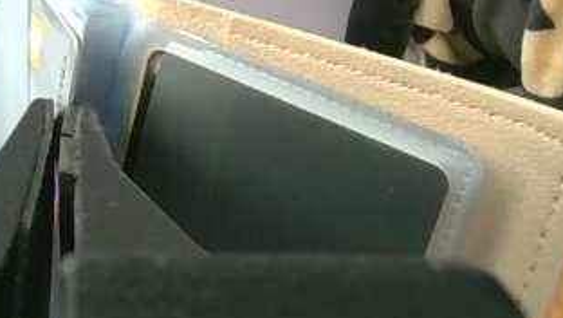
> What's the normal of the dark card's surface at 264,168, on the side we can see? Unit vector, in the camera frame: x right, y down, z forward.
(-0.54, 0.14, -0.83)
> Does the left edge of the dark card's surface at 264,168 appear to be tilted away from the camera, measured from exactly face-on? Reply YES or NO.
YES
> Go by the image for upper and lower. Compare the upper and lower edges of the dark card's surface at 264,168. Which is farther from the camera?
The lower edge.
